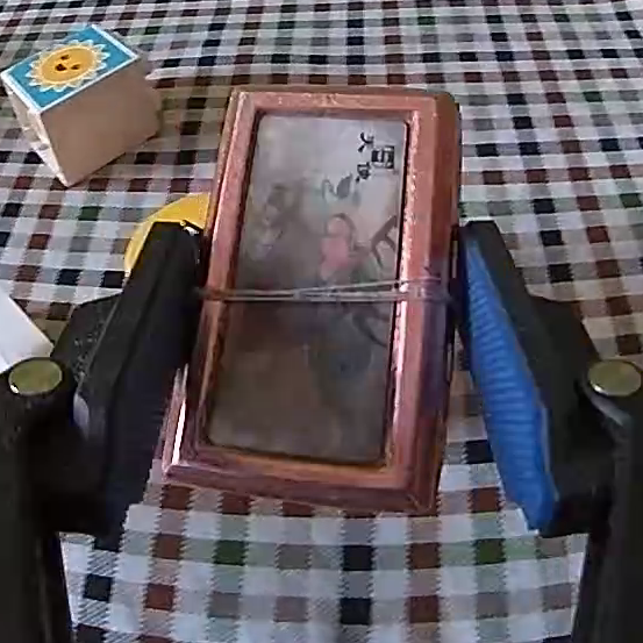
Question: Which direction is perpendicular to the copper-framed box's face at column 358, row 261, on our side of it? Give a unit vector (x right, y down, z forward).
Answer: [-0.15, -0.19, -0.97]

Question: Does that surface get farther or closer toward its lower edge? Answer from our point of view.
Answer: closer

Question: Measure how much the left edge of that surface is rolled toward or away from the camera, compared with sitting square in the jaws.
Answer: away from the camera by 9°

